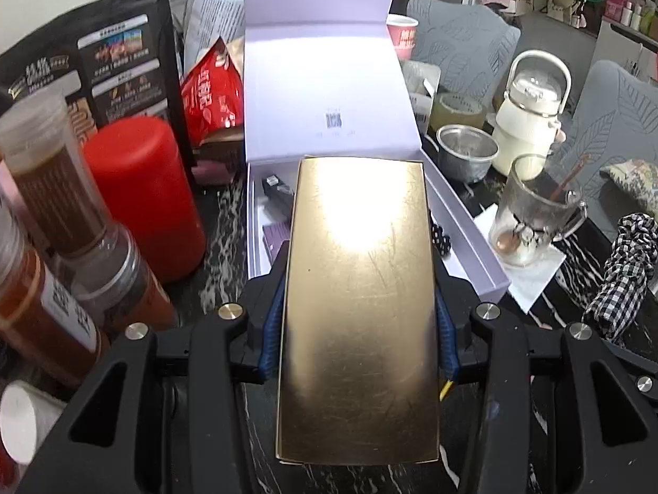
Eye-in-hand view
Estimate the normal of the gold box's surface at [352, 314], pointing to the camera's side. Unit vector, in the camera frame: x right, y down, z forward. [-0.01, -0.35, -0.94]
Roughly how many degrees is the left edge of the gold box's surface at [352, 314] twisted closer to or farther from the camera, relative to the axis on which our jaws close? Closer by 2°.
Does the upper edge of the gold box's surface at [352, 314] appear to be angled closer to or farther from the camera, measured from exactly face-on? Farther.
